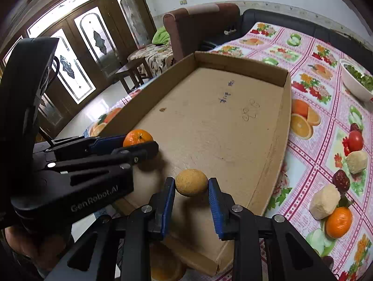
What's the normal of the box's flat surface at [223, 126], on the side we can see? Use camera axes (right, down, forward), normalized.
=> (-0.20, -0.58, -0.79)
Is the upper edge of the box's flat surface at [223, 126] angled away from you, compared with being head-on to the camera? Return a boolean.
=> true
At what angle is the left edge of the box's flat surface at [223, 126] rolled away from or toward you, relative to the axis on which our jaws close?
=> 11° away
